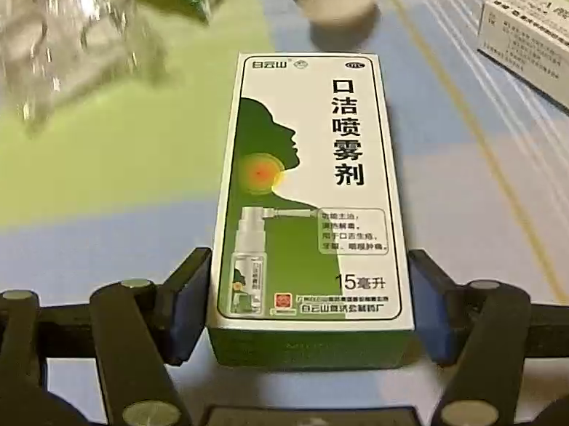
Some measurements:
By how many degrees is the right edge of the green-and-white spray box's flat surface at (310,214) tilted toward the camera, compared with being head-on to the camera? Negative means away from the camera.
0

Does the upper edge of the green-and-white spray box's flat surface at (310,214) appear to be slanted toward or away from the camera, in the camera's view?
away from the camera

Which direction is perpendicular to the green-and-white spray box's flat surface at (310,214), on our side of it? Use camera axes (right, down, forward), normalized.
[-0.04, -0.56, -0.83]

